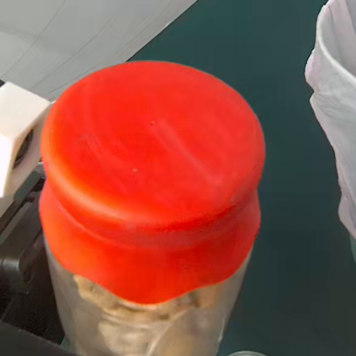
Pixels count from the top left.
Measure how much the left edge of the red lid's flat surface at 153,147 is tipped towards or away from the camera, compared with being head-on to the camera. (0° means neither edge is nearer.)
towards by 1 degree
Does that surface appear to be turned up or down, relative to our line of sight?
up
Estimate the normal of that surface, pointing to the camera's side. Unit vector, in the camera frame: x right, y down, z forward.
x=0.06, y=-0.61, z=-0.79
